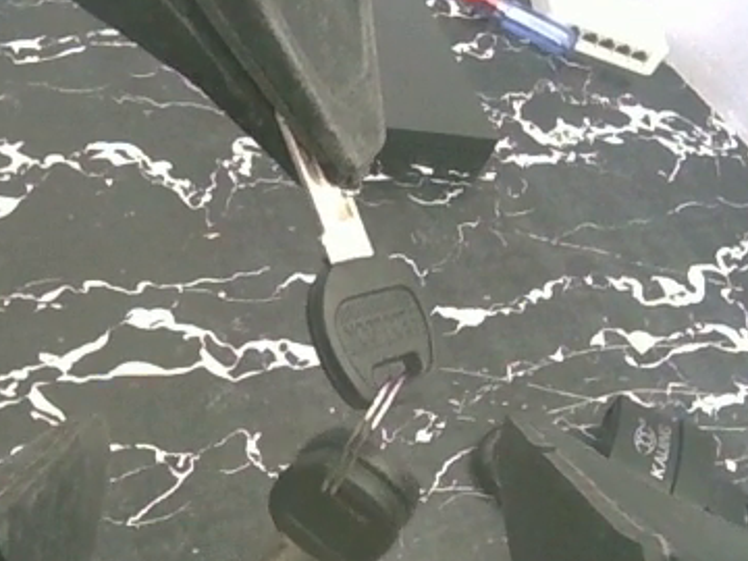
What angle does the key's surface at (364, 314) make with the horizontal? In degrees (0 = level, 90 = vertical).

21 degrees.

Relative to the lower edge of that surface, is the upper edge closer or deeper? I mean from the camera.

Deeper.

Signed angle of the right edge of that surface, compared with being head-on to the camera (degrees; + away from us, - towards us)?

40

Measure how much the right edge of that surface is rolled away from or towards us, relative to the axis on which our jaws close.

33 degrees away from us.

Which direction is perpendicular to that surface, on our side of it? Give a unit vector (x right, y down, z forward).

[0.61, -0.37, -0.70]

